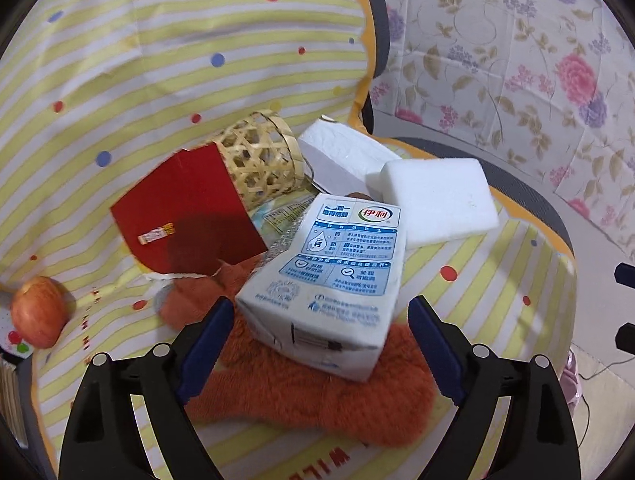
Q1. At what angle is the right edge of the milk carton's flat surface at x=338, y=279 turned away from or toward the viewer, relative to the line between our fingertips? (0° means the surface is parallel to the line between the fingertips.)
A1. 3 degrees toward the viewer

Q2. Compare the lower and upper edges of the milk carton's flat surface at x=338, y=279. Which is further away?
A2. the upper edge

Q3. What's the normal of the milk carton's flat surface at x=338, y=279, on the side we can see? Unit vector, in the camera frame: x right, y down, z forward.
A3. x=-0.05, y=-0.76, z=-0.64

